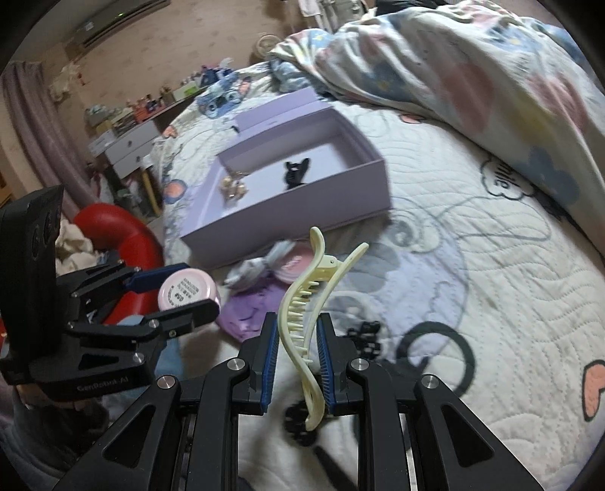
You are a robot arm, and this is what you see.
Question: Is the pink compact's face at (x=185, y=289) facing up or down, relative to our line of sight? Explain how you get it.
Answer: Normal (right, down, forward): x=0.06, y=-0.67, z=-0.74
Result: up

